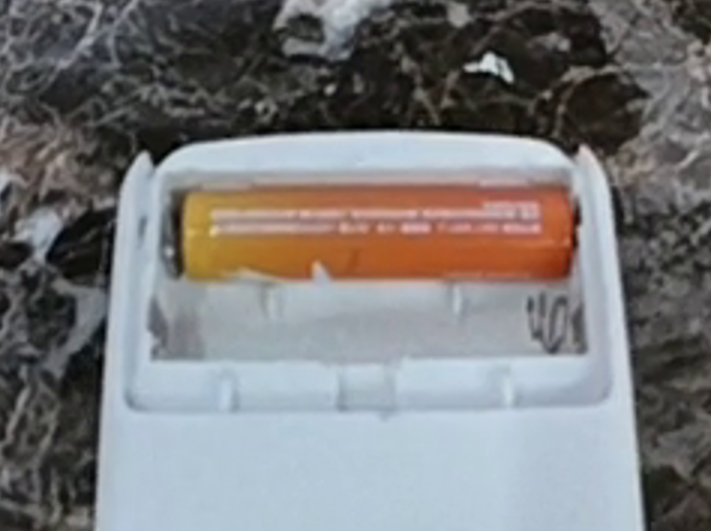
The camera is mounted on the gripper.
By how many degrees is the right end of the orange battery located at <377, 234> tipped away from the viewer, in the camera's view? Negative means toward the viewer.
0
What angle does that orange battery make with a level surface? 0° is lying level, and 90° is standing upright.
8 deg
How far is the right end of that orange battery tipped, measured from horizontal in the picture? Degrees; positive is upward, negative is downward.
1
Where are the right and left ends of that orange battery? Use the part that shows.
<574, 232> and <181, 236>
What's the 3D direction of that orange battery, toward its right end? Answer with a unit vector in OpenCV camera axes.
x=1.00, y=-0.01, z=-0.03
